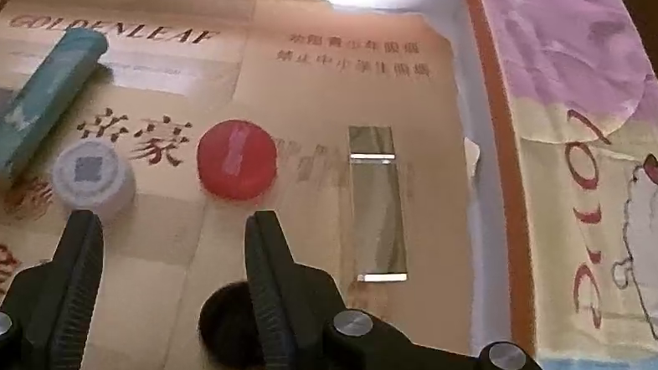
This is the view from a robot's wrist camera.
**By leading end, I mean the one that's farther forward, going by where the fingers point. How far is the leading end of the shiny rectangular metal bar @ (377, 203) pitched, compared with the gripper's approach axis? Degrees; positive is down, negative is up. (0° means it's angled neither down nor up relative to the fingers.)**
-36

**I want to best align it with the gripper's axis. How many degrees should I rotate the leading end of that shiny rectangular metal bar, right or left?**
turn it 9° left

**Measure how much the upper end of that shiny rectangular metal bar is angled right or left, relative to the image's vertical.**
4° left

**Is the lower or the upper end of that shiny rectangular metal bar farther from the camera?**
the upper end

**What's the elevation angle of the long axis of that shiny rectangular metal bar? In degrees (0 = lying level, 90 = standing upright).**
3°

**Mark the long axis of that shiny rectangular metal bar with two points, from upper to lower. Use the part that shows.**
(369, 124) and (381, 282)

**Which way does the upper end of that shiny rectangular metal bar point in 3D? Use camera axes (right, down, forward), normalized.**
x=-0.04, y=-0.87, z=0.49

